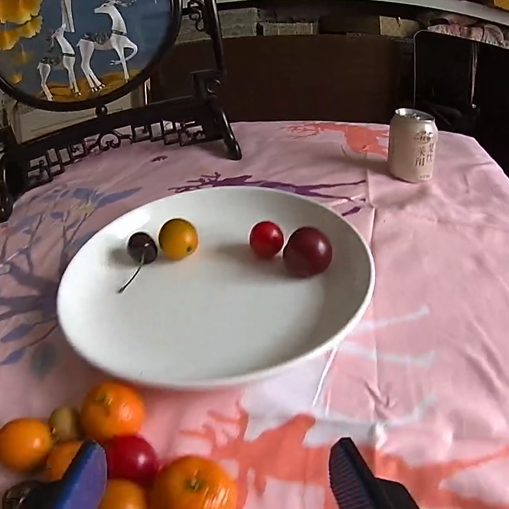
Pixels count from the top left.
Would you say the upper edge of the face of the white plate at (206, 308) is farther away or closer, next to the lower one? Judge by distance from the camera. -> Farther away
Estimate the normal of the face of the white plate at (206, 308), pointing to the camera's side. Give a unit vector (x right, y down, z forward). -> [-0.06, -0.80, -0.59]
